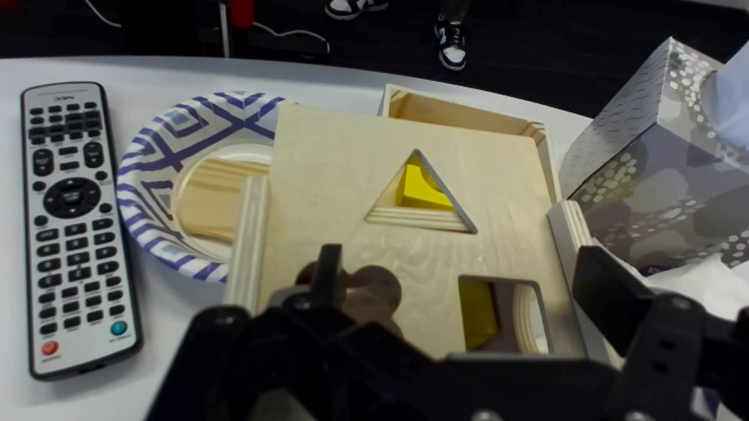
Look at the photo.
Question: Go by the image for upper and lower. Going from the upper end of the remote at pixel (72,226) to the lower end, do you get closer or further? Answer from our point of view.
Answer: Closer.

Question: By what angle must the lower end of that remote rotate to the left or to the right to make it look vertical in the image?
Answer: Turn it to the left by 4 degrees.

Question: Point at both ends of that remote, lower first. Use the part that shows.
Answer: (82,373) and (62,79)

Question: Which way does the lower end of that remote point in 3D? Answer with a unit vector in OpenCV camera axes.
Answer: x=0.37, y=0.82, z=-0.45

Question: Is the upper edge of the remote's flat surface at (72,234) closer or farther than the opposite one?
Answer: Farther.

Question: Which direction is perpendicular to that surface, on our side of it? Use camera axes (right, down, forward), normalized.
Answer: x=0.19, y=-0.54, z=-0.82

